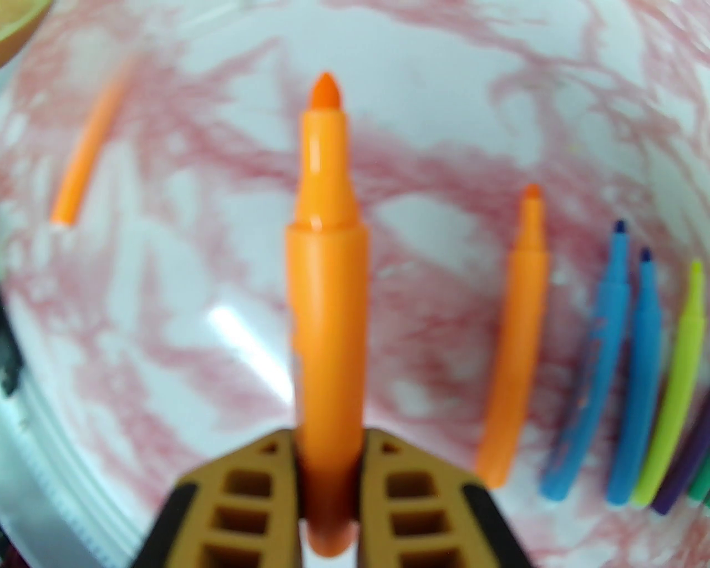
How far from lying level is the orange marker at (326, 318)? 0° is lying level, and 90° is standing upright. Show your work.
Ends: upper (324, 74); lower (331, 556)
Axis, lower to upper (right, down, forward): (0.00, -0.97, -0.22)
Up: (-0.19, 0.01, -0.98)
Result: 12 degrees
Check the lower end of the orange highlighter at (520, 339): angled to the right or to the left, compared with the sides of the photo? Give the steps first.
Ends: lower (483, 487); upper (532, 184)
Result: To the left
